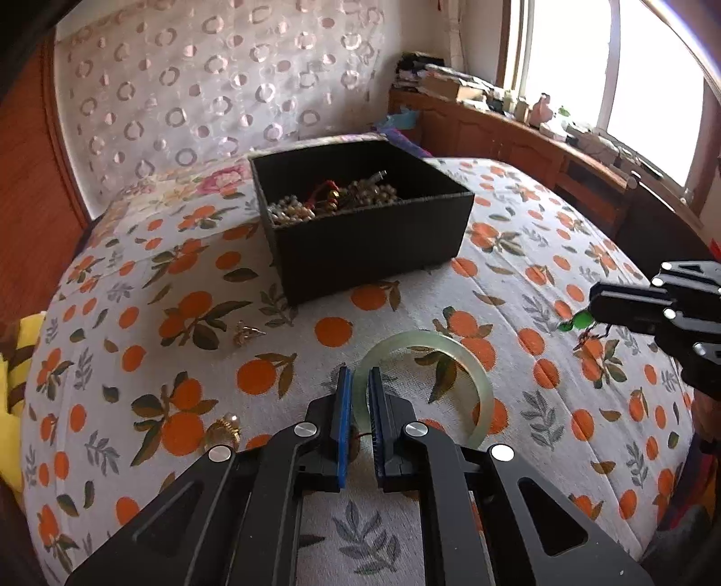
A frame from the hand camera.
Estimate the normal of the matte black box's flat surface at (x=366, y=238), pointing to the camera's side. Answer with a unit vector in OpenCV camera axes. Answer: (0.40, 0.68, -0.61)
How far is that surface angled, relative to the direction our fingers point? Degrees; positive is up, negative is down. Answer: -35
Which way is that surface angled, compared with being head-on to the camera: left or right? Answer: right
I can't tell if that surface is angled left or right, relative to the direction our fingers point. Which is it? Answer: right
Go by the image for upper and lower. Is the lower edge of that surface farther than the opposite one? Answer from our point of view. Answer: yep
